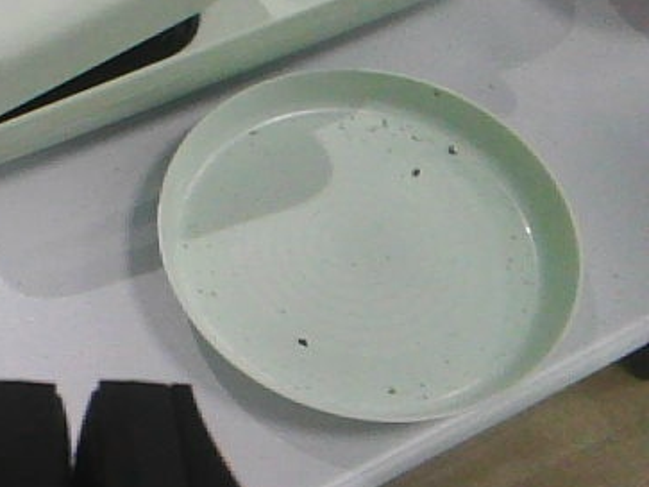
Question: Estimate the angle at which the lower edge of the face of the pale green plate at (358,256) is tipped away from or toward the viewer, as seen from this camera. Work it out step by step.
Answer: Normal (right, down, forward): (0.19, -0.49, -0.85)
Result: 30° toward

